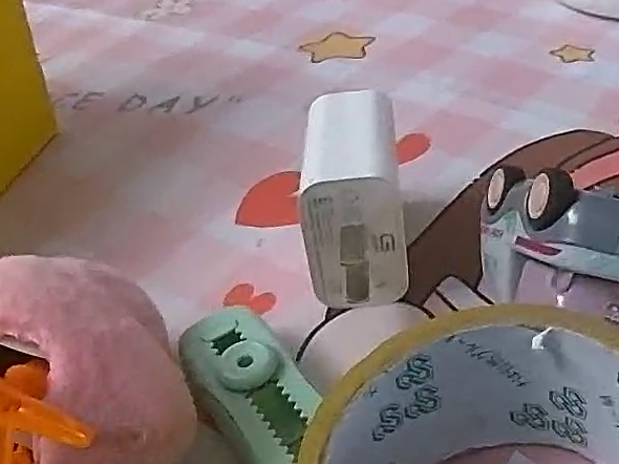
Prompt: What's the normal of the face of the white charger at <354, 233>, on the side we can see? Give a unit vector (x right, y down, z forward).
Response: [-0.05, 0.56, -0.83]

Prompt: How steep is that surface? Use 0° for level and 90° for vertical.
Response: 86 deg

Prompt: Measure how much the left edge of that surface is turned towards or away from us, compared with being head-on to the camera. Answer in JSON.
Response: {"direction": "none", "degrees": 0}

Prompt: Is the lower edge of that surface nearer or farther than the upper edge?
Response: farther

